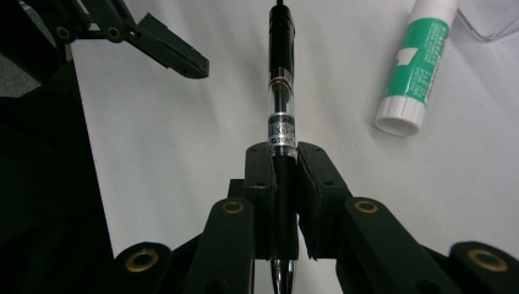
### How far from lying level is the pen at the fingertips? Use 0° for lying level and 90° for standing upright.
3 degrees

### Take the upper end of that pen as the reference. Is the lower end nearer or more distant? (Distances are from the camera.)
nearer

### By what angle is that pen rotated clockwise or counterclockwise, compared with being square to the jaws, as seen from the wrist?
0 degrees

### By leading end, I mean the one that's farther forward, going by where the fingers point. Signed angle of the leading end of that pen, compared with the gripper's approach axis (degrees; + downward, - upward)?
-54

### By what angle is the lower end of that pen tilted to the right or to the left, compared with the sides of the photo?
1 degree to the right

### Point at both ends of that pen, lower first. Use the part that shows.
(286, 293) and (280, 0)

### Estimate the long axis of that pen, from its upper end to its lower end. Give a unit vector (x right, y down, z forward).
(-0.01, 0.95, -0.30)

